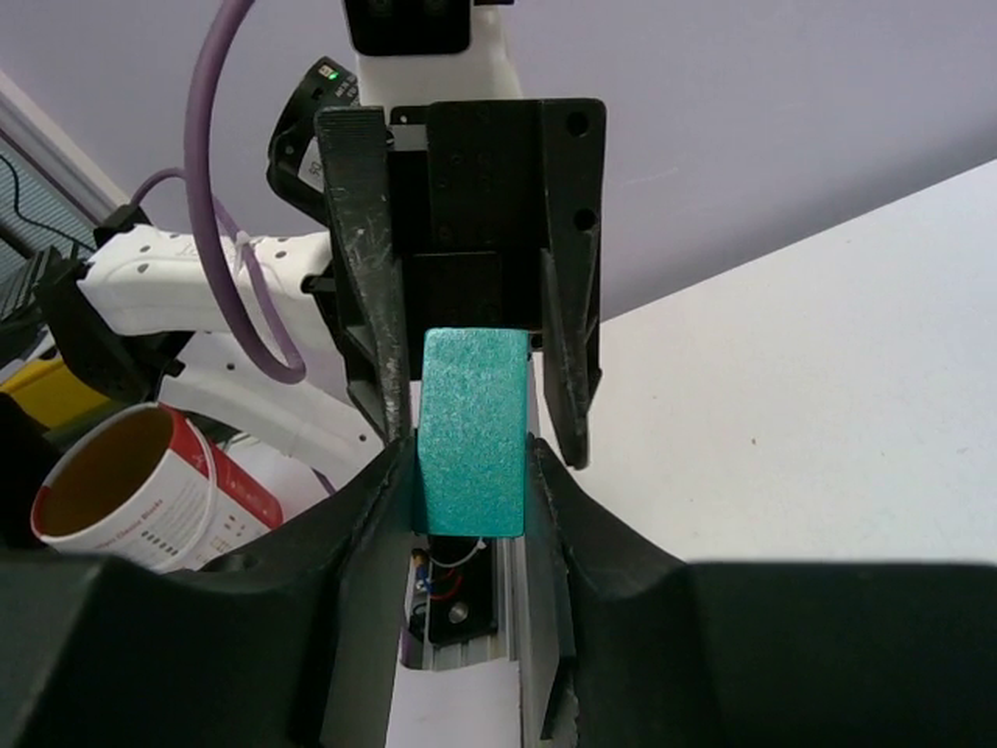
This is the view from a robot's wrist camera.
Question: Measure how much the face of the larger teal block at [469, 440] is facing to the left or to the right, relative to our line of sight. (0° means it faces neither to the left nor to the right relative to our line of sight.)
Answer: 5 degrees left

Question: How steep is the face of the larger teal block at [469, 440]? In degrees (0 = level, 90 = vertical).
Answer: 39 degrees

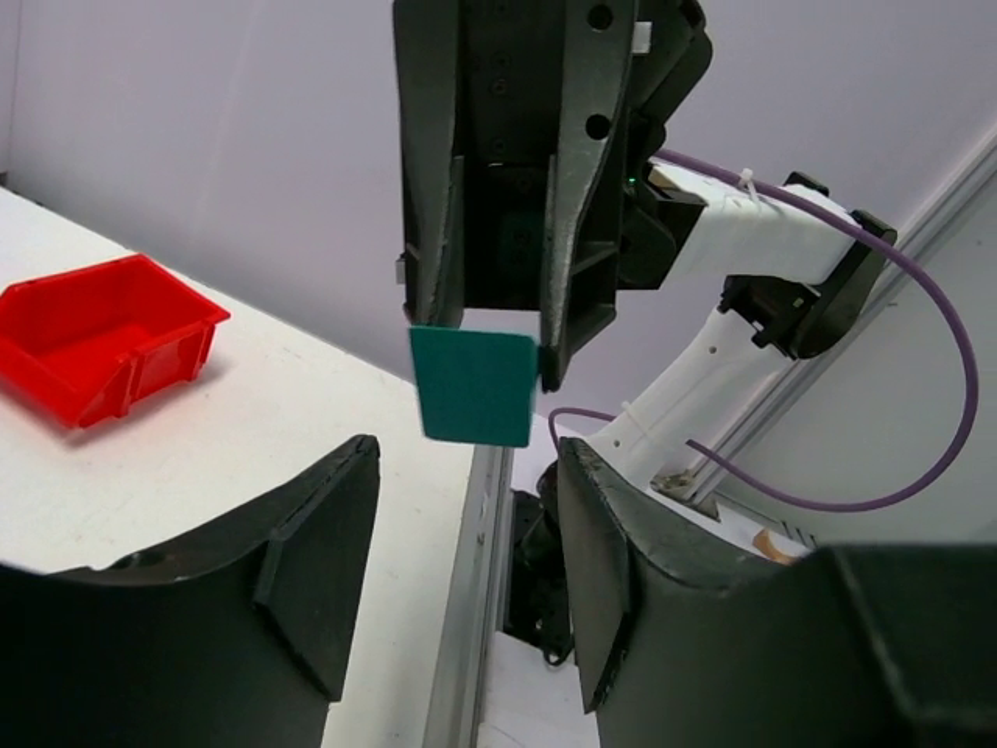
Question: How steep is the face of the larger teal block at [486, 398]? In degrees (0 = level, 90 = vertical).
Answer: 86 degrees

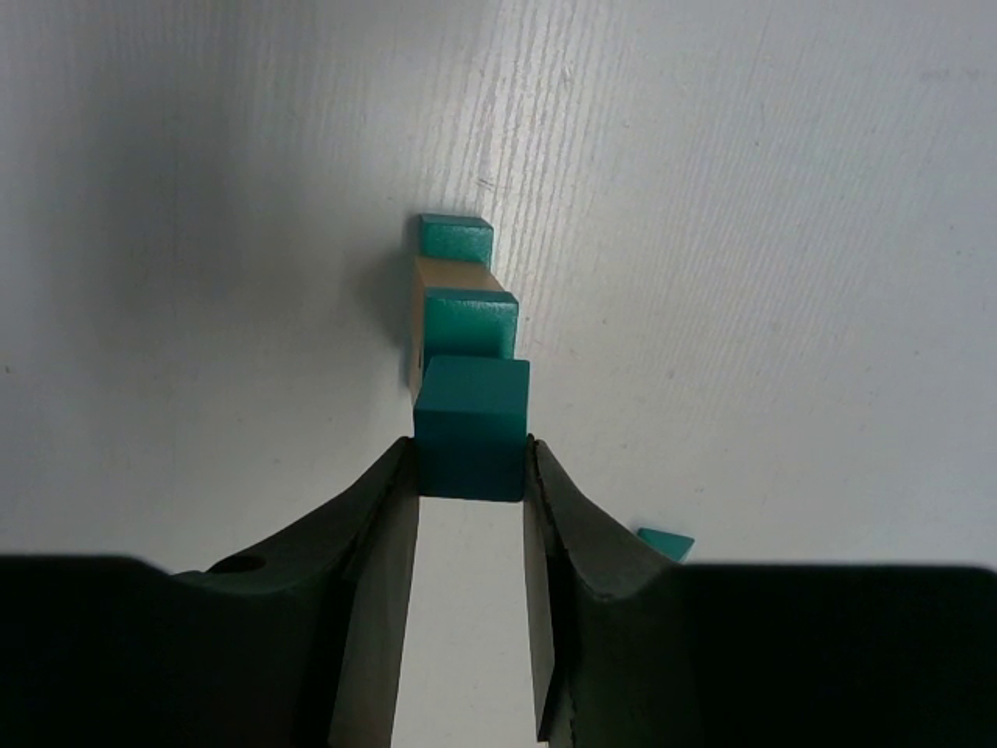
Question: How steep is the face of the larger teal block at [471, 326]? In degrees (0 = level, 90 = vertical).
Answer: 4 degrees

